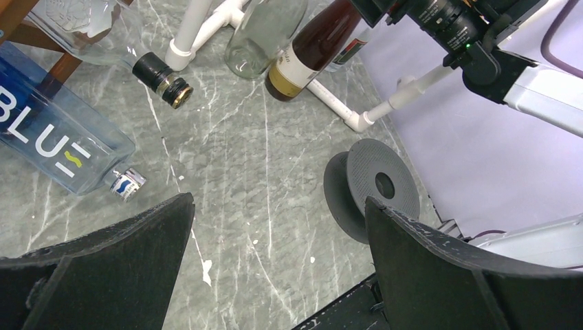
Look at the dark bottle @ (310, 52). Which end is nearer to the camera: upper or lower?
upper
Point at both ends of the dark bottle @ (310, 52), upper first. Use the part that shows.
(353, 5) and (271, 95)
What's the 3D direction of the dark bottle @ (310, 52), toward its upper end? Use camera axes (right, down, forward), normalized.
x=0.61, y=-0.47, z=-0.64
